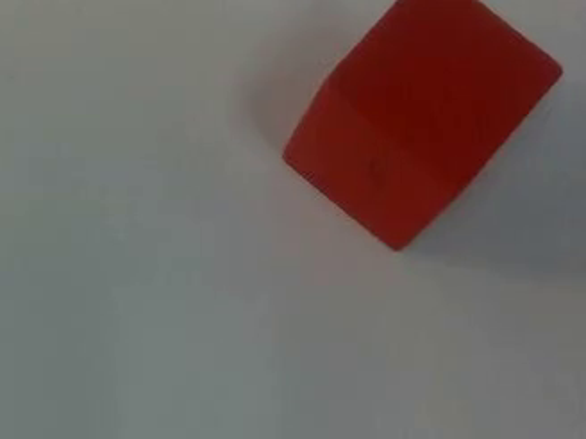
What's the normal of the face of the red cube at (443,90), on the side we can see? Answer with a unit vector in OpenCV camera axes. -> (0.20, -0.34, -0.92)
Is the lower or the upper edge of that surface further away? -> Upper
